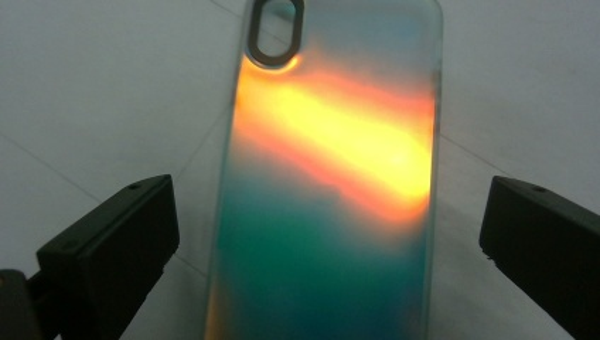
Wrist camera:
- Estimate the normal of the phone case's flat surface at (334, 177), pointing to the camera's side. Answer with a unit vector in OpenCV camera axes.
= (-0.04, -0.13, -0.99)
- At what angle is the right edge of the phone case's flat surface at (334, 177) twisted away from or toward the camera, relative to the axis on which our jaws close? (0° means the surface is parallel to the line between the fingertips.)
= 3 deg toward the camera.
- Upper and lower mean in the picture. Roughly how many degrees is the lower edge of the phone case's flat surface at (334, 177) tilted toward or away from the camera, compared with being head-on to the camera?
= 6 deg toward the camera.
